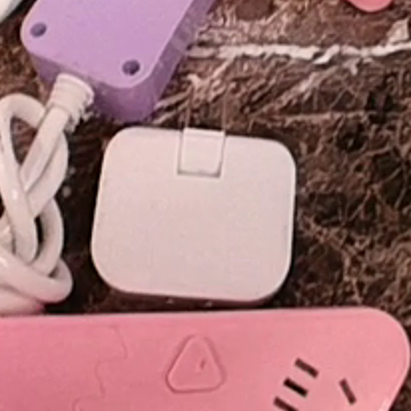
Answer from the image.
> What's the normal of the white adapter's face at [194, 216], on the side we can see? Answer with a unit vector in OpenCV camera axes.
[0.00, -0.35, -0.94]
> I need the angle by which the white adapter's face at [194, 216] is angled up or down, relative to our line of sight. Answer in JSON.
{"direction": "up", "degrees": 19}
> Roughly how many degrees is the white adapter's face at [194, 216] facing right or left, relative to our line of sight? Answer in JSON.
{"direction": "left", "degrees": 1}
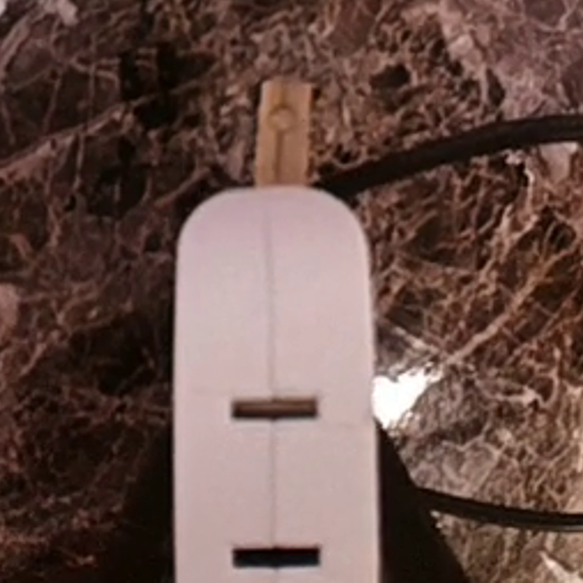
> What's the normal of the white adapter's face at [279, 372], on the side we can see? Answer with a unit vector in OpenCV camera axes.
[0.06, -0.09, -0.99]
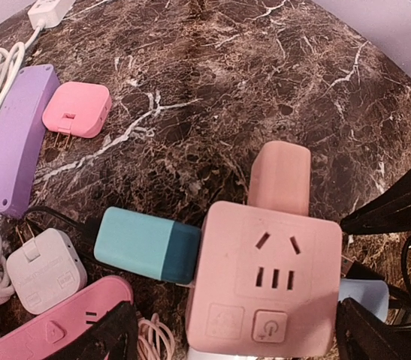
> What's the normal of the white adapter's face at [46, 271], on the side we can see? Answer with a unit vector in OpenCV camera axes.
[0.06, -0.34, -0.94]
